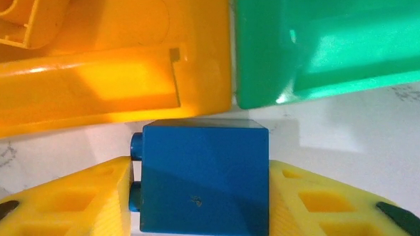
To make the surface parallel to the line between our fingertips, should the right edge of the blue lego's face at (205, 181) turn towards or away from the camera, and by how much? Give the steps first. Normal (right, down, forward): x=-0.03, y=0.03, z=-1.00
Line between the fingertips: x=1.00, y=0.00, z=0.04
Result: turn it 4° away from the camera
